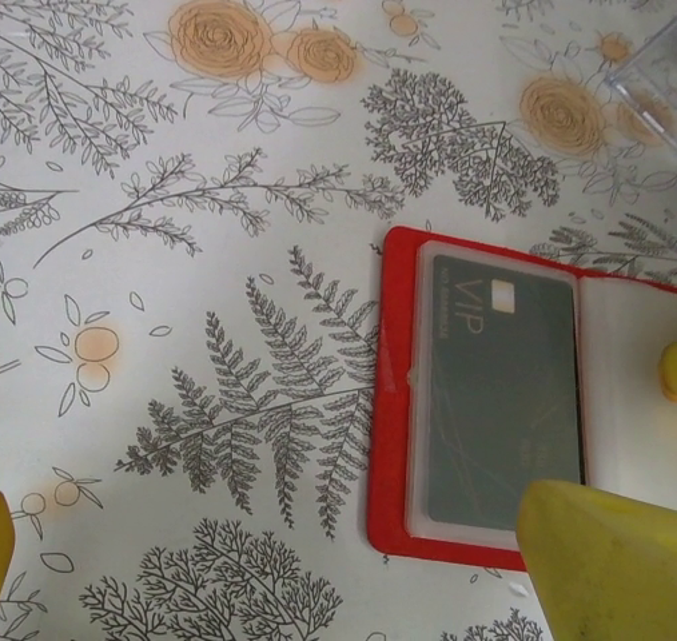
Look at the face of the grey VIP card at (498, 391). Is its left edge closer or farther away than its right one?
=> Closer
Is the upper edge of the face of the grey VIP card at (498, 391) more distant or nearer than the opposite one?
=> More distant
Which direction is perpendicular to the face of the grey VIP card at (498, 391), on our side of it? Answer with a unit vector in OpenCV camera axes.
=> [0.32, -0.28, -0.90]
